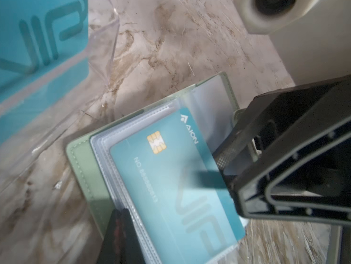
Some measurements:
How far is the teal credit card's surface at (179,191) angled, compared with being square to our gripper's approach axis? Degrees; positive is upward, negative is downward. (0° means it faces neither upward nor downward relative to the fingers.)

32

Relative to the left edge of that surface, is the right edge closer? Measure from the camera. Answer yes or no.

no

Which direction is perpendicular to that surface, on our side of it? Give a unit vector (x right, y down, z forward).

(0.43, -0.07, -0.90)

